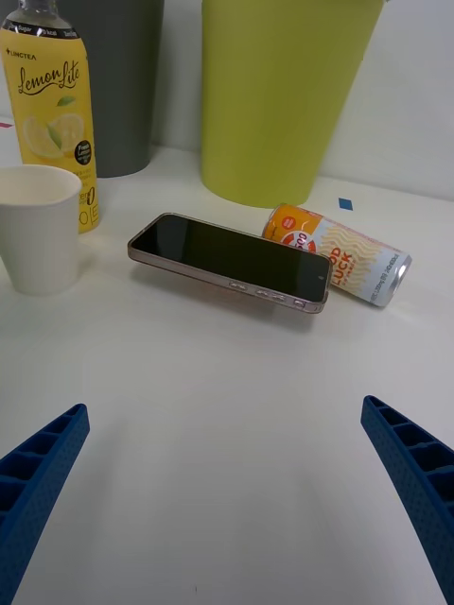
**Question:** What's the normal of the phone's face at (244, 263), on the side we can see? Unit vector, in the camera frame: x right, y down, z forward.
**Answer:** x=0.14, y=-0.77, z=-0.62

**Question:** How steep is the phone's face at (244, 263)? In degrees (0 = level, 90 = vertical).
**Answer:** 0 degrees

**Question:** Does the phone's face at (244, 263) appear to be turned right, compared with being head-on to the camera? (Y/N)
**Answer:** Y

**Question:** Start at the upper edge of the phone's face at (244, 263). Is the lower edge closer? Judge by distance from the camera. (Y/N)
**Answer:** Y

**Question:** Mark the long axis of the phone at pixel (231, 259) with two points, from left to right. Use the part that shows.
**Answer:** (132, 228) and (329, 290)

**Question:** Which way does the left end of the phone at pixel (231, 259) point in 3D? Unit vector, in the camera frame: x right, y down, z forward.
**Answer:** x=-0.93, y=-0.32, z=0.17

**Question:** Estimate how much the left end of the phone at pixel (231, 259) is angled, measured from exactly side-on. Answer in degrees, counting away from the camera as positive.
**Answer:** 12

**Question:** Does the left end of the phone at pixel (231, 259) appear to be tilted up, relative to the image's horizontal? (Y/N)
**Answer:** Y

